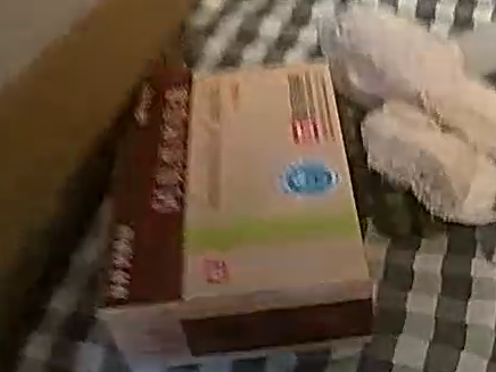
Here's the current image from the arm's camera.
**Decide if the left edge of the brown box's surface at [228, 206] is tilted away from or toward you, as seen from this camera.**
away

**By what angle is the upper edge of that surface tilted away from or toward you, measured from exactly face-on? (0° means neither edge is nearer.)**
away by 43°

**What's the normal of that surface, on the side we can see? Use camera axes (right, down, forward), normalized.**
(-0.11, -0.70, -0.71)

